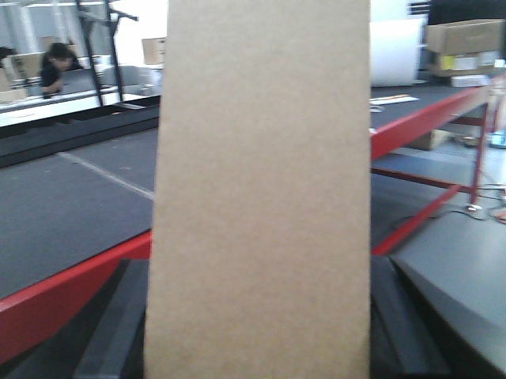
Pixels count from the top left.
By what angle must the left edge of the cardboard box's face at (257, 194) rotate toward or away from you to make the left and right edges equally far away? turn it 1° away from me
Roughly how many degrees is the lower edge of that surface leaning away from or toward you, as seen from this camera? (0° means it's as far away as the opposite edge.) 3° toward me
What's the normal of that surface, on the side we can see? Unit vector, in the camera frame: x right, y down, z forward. (0.01, -0.07, -1.00)
